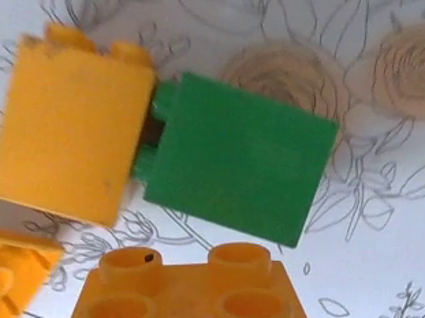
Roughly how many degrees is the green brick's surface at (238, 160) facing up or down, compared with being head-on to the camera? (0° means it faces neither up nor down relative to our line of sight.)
down by 5°
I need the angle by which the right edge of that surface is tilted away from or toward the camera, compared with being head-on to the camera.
away by 5°
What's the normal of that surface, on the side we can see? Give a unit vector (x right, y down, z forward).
[0.05, 0.08, -1.00]
